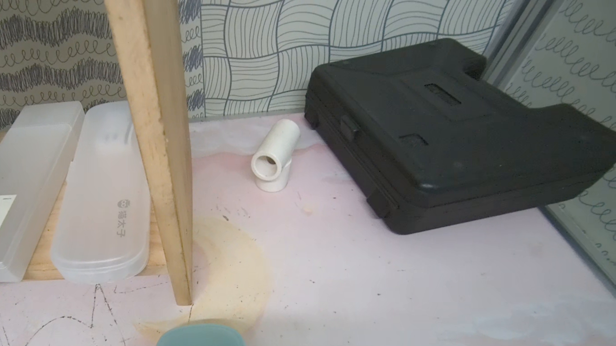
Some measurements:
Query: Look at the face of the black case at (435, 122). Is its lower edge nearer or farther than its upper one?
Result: Nearer.
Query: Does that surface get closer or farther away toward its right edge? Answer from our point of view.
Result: Farther away.
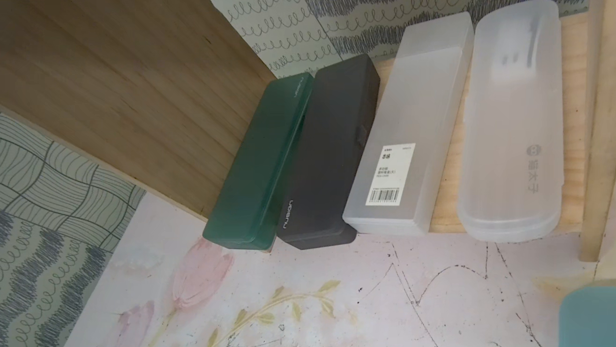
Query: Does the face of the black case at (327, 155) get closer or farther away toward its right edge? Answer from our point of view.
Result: Closer.
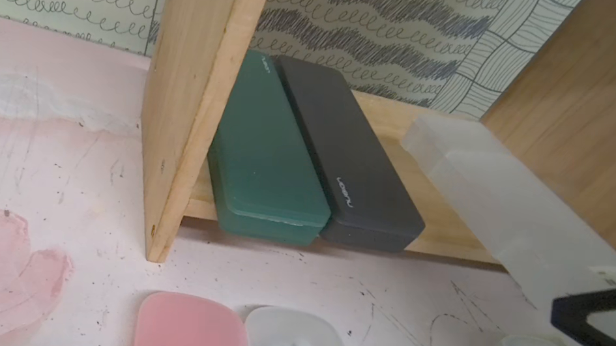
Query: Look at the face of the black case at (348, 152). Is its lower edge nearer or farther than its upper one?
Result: Nearer.
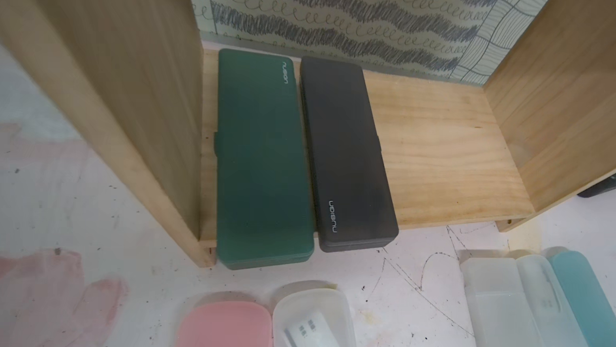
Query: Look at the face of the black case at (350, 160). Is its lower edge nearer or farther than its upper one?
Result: Nearer.
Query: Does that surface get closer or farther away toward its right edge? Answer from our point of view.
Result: Farther away.
